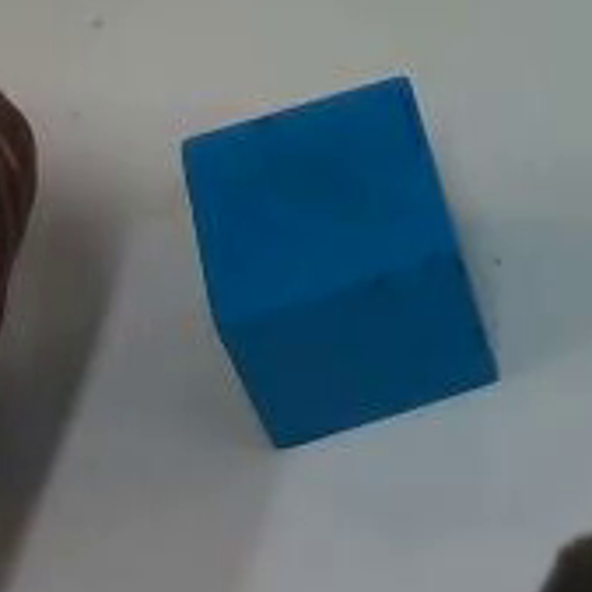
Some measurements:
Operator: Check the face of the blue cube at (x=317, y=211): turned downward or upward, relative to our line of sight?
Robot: up
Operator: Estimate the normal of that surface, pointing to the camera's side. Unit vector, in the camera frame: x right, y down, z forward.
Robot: [-0.23, -0.58, -0.78]
